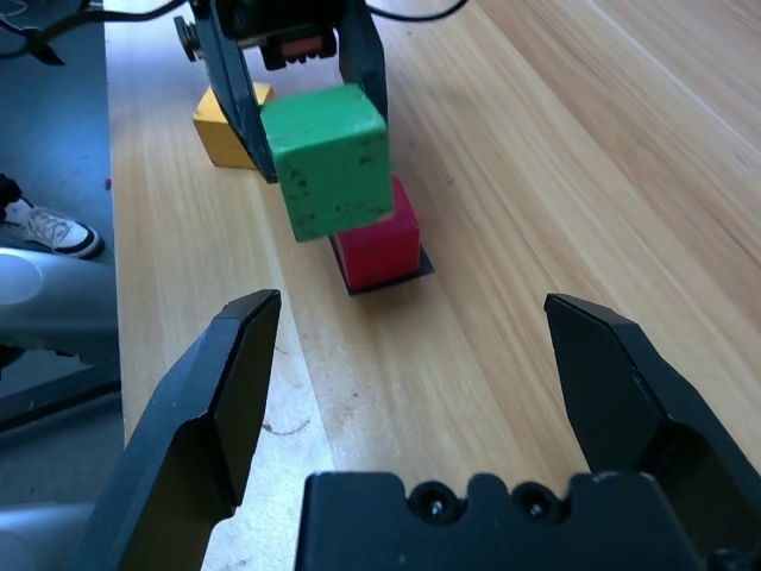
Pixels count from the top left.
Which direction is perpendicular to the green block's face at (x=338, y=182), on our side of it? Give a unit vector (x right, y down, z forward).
[0.30, 0.64, -0.71]
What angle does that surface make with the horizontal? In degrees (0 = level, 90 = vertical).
74°
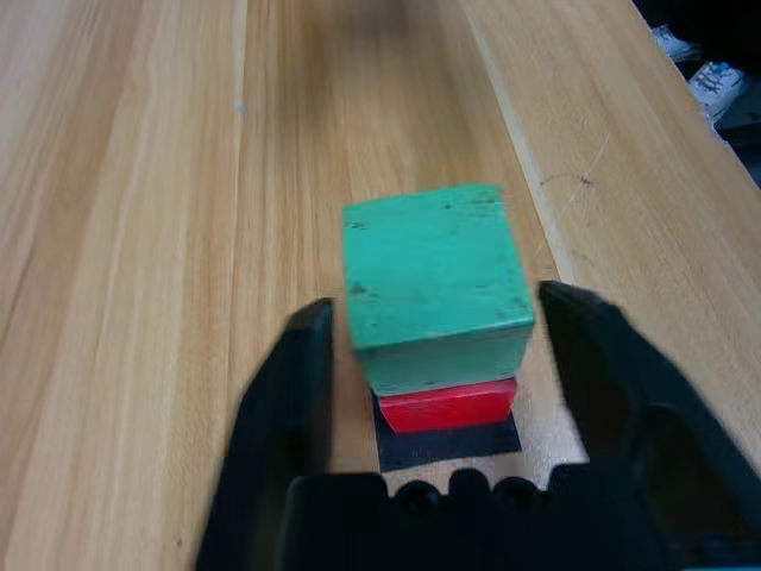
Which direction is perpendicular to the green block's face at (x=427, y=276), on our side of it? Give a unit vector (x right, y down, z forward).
[-0.12, -0.46, -0.88]
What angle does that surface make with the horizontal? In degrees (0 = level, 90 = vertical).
2°
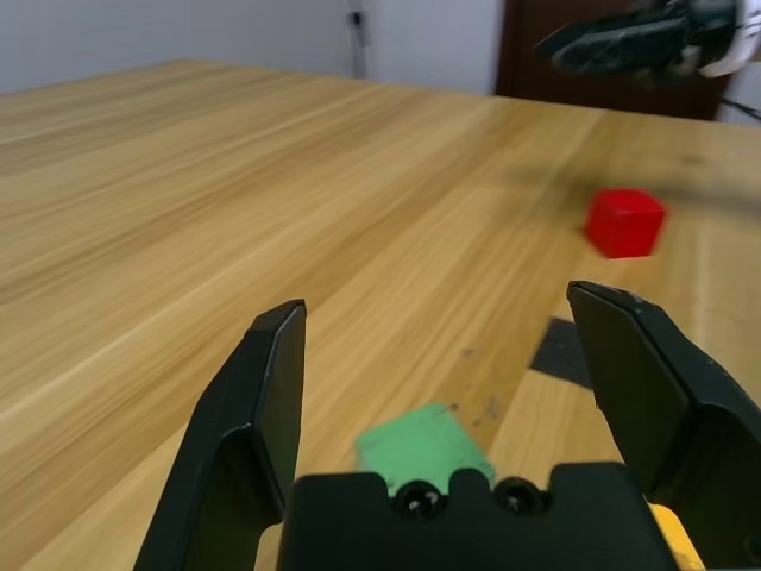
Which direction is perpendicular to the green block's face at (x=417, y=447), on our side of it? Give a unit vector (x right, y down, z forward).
[0.01, -0.83, -0.55]
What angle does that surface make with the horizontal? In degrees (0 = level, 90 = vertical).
1°
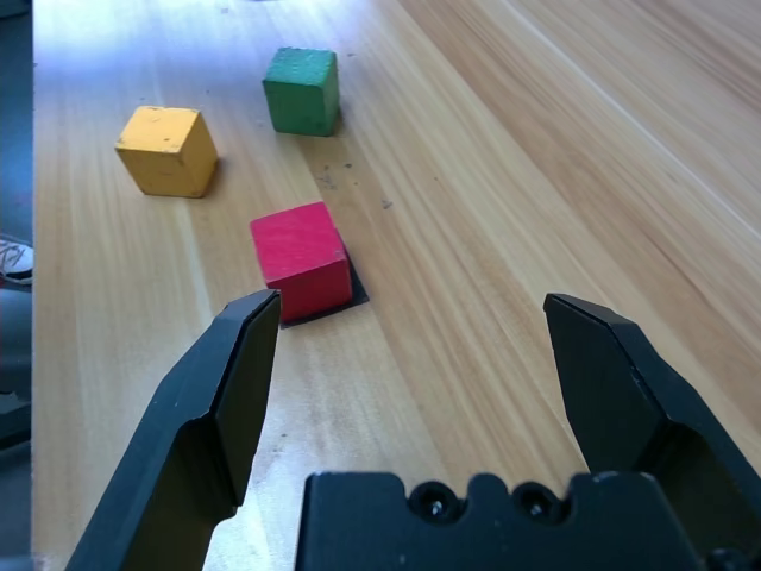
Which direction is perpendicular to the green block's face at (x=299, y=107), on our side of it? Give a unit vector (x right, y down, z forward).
[-0.15, 0.82, -0.55]
